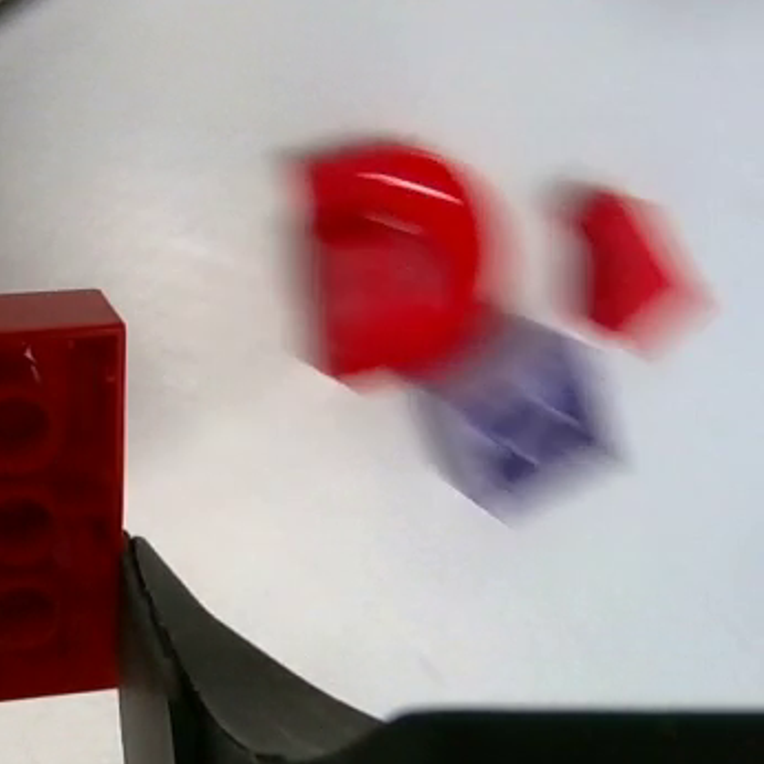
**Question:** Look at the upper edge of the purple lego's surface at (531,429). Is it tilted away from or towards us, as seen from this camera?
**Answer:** towards us

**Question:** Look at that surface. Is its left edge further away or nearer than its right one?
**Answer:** nearer

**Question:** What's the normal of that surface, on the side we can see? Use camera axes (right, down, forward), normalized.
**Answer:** [0.42, 0.29, -0.86]

